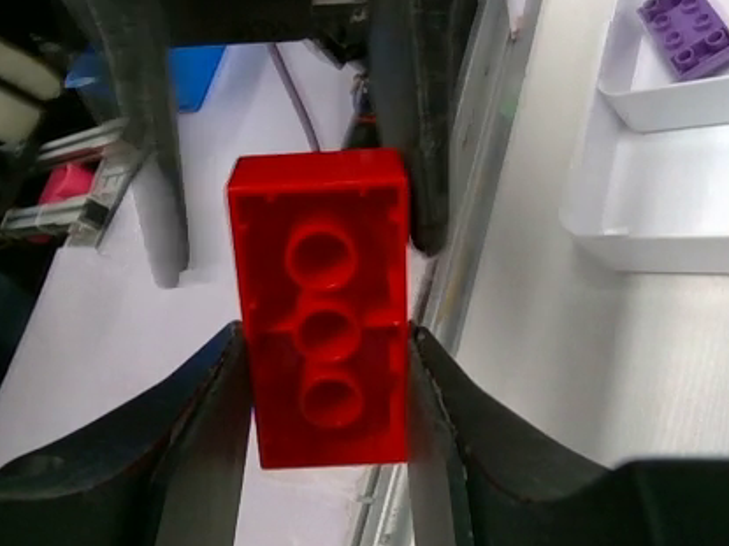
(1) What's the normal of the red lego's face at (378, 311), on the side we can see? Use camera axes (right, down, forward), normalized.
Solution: x=0.03, y=0.43, z=-0.90
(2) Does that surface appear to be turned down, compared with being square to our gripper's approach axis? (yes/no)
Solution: No
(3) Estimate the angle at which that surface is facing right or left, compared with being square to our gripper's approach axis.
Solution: 2° right
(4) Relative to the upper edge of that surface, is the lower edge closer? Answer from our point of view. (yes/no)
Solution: No
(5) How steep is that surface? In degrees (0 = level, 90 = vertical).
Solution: 66°
